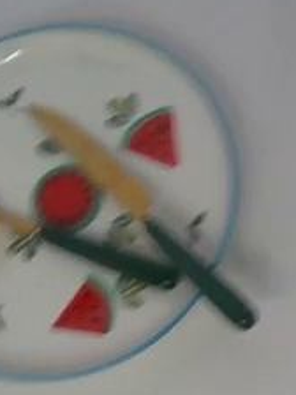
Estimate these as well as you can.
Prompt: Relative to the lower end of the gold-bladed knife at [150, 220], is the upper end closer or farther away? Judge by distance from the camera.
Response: farther away

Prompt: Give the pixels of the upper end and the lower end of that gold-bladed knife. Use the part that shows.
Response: [39, 97] and [248, 328]

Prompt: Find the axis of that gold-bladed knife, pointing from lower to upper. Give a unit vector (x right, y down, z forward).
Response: [-0.51, -0.55, 0.66]

